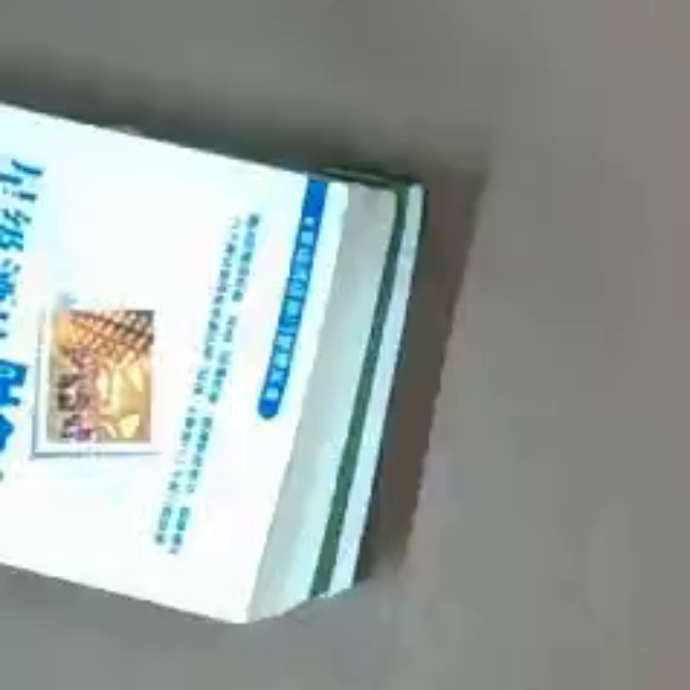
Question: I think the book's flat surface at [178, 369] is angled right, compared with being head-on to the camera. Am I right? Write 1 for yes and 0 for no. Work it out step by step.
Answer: Normal (right, down, forward): x=-0.47, y=0.00, z=-0.88
Result: 0

